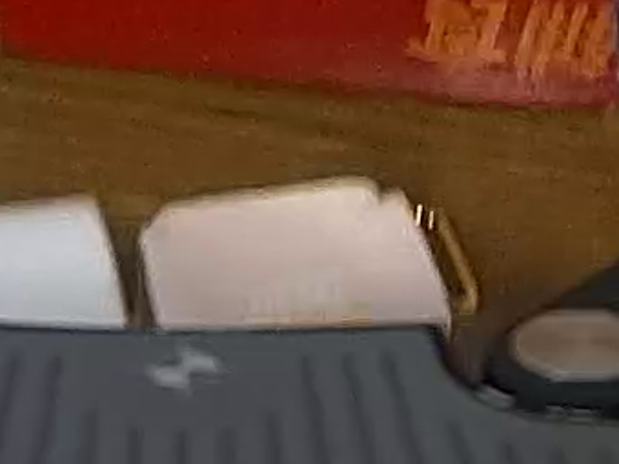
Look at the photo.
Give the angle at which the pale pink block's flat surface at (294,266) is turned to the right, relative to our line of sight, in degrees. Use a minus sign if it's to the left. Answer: 6
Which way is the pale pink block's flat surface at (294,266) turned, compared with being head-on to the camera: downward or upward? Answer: up
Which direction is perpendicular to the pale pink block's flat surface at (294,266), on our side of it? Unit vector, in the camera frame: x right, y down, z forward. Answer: x=0.09, y=-0.63, z=-0.77
